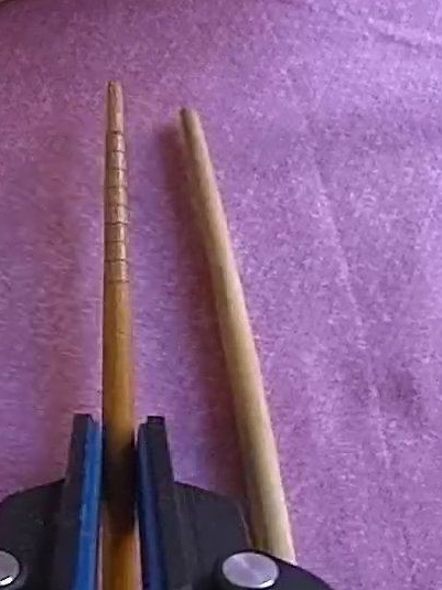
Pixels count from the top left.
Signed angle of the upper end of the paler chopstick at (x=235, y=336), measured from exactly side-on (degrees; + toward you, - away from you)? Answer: -6
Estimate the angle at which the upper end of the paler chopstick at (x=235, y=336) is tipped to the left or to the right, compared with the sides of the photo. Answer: 11 degrees left.
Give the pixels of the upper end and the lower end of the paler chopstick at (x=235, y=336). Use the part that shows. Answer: (x=186, y=107) and (x=276, y=565)
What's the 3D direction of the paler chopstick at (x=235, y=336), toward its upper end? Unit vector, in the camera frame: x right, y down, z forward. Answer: [-0.20, -0.97, 0.16]
